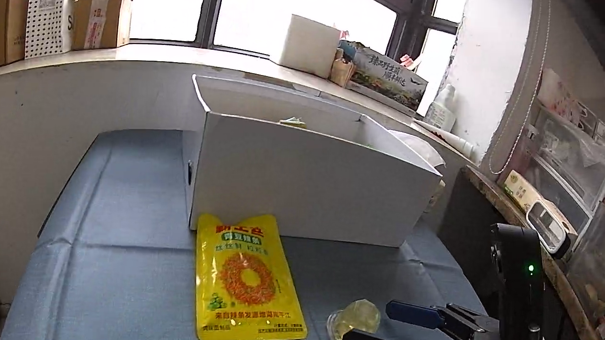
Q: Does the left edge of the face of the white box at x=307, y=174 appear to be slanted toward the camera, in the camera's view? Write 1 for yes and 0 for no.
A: 1
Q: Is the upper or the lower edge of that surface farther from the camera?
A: lower
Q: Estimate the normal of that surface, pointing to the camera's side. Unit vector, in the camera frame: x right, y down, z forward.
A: (0.34, 0.47, -0.81)
